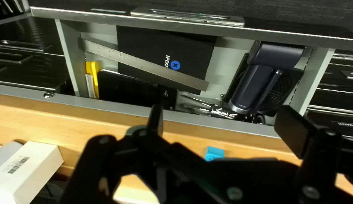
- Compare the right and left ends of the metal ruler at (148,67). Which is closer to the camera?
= Right
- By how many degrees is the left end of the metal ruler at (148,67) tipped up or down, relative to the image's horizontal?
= 19 deg up
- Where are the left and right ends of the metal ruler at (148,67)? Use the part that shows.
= (81,43) and (207,87)
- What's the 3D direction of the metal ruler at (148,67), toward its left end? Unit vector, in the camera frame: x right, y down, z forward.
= (-0.92, -0.35, 0.19)
